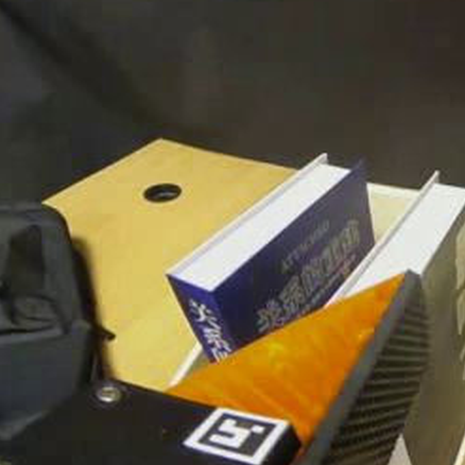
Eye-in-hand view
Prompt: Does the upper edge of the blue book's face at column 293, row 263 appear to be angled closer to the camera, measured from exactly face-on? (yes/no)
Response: Yes.

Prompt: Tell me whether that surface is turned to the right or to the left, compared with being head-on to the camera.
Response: Right.

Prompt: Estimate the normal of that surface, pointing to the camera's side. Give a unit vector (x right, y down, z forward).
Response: (0.77, 0.18, -0.61)

